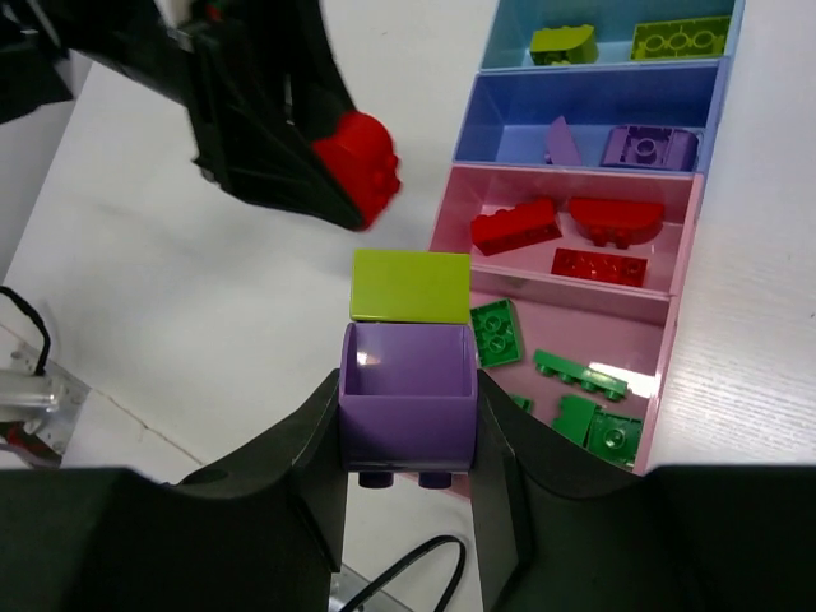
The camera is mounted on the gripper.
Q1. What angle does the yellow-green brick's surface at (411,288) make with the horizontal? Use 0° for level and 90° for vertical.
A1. 30 degrees

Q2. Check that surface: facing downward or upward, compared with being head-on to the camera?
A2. up

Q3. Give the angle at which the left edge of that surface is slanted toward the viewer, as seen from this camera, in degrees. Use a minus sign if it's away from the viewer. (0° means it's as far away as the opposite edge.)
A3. 3

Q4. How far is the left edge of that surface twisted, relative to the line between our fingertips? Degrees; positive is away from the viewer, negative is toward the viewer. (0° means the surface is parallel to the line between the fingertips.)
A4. -3

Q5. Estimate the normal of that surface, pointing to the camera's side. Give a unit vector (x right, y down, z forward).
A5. (0.04, -0.22, -0.97)

